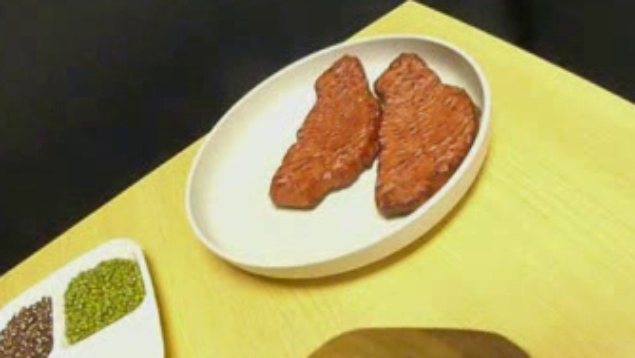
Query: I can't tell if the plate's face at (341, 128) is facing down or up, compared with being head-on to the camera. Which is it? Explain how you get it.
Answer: Normal (right, down, forward): (-0.53, -0.58, -0.62)
Result: Up.
